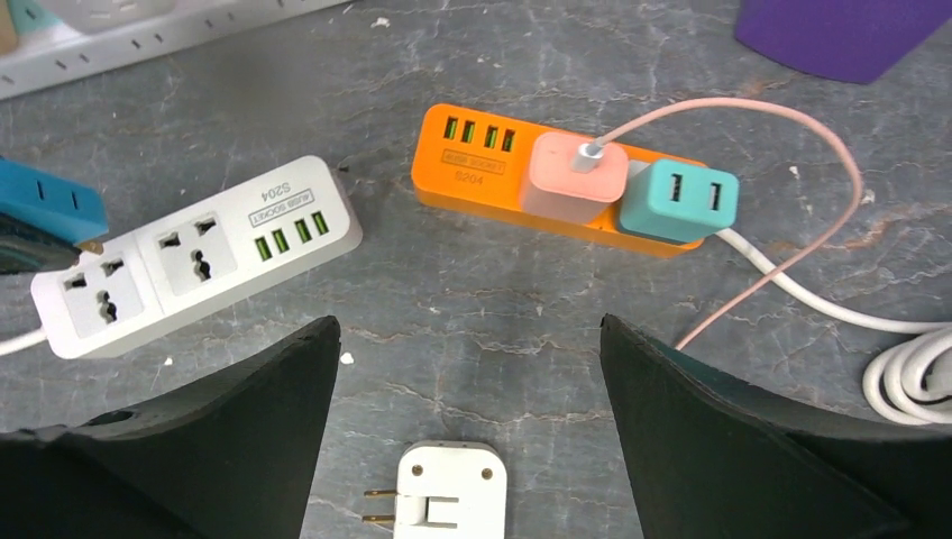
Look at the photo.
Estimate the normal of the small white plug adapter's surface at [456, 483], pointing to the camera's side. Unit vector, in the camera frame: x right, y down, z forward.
(0.02, -0.13, -0.99)

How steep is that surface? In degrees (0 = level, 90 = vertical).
1 degree

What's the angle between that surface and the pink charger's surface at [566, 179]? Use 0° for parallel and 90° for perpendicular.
2 degrees

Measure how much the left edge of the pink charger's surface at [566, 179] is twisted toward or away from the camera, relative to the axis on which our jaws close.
Toward by 1 degree

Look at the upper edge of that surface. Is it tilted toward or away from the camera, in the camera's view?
Away

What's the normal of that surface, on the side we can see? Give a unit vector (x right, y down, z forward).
(0.01, -0.09, -1.00)

